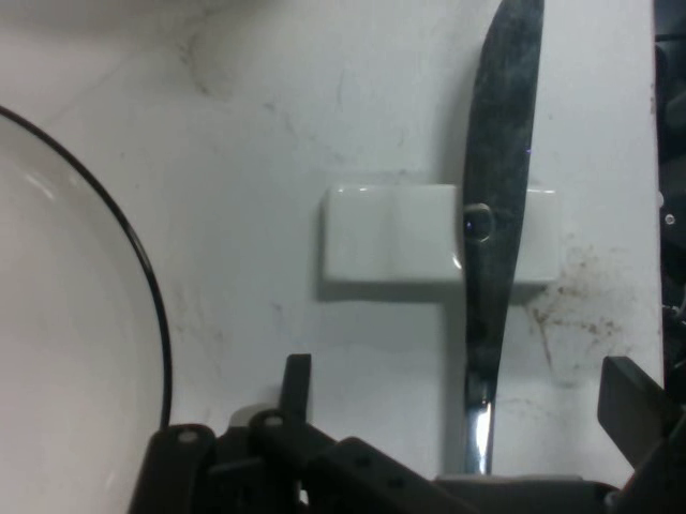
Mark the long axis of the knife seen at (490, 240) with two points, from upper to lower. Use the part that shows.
(510, 0) and (473, 473)
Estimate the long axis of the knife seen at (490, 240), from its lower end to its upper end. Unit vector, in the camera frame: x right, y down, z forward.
[0.04, -0.99, -0.16]
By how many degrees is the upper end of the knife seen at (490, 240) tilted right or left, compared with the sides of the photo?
Right by 4 degrees
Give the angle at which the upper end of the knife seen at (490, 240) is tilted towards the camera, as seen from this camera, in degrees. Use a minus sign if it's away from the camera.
8
